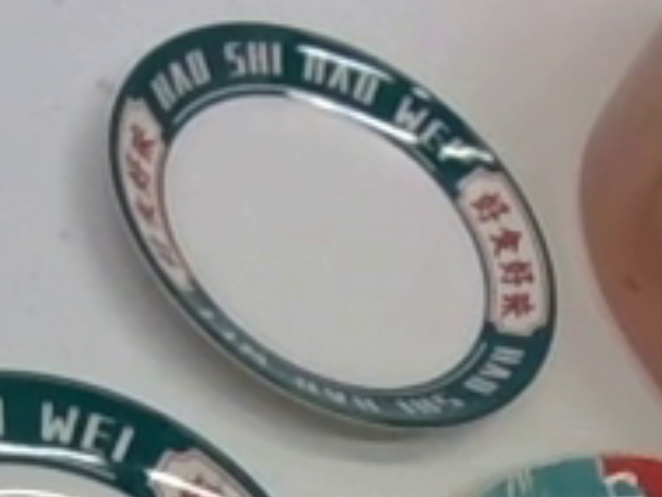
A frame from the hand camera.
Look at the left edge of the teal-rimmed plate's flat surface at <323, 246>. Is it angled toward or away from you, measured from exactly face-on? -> toward
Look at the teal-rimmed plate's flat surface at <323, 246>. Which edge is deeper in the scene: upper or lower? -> upper
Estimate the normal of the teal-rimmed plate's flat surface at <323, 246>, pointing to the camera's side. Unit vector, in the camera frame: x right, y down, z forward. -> x=0.42, y=-0.61, z=-0.67
